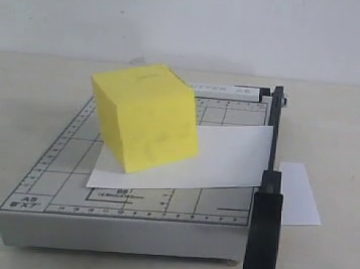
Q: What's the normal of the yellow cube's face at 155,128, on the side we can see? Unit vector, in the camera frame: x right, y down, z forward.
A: [0.39, 0.45, -0.80]
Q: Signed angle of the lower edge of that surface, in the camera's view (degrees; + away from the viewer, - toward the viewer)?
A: 28
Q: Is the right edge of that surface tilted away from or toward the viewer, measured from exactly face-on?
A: Away
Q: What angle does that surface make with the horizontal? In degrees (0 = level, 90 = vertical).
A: 89°
